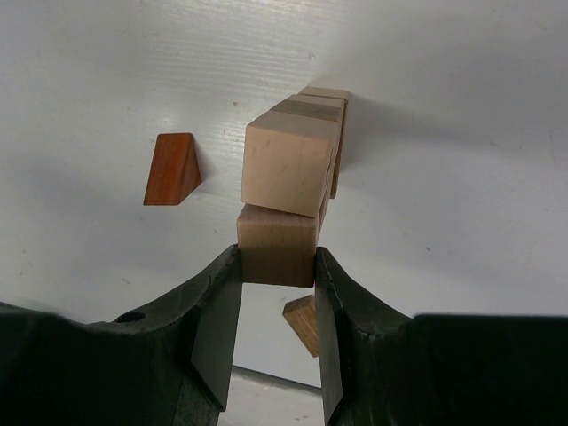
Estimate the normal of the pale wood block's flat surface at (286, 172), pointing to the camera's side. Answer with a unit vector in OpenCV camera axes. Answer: [-0.17, 0.43, -0.89]
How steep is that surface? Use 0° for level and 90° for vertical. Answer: 2 deg
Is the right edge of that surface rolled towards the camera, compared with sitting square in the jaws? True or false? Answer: true
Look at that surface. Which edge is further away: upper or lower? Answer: lower
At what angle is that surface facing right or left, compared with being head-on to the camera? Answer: 10 deg left
